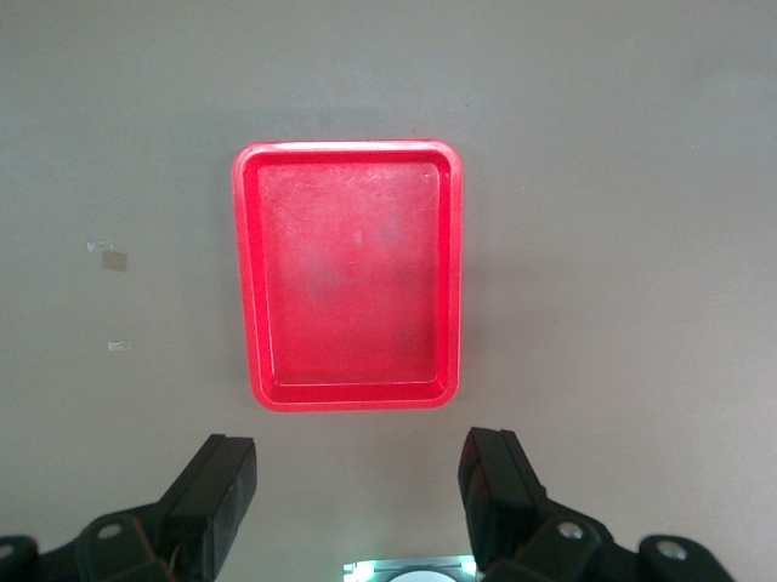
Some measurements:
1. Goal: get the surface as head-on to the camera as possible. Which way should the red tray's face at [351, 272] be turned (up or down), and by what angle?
Turn it 11° up
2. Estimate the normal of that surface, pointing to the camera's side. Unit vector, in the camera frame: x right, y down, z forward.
x=0.02, y=0.22, z=-0.97
